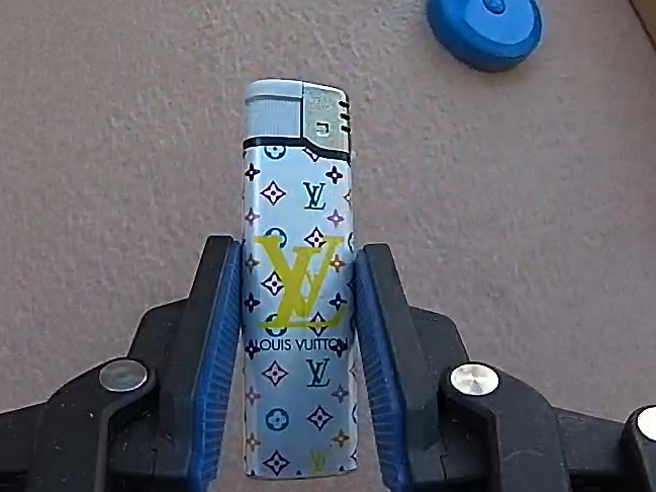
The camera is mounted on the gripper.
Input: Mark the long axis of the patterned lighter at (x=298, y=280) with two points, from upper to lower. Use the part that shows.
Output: (x=299, y=80) and (x=297, y=479)
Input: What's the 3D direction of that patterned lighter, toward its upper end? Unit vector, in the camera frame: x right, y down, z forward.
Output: [-0.01, -0.99, 0.12]
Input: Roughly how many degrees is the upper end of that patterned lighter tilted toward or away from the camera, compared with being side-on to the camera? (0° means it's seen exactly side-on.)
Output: 4 deg away from the camera
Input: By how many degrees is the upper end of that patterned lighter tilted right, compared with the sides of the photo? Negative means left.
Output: 0
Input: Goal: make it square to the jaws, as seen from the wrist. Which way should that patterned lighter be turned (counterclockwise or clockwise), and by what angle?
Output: 0 deg
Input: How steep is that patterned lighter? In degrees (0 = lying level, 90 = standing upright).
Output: 7 deg
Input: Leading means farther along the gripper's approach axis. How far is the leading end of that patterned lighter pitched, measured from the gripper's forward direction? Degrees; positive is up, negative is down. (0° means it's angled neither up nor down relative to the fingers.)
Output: 54
